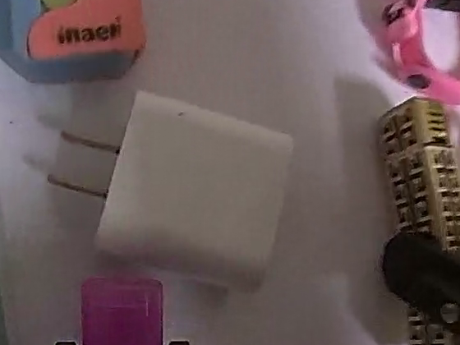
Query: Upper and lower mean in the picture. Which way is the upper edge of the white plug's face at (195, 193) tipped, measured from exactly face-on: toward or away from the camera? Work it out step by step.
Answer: Normal (right, down, forward): (0.29, -0.20, -0.94)
Result: Away
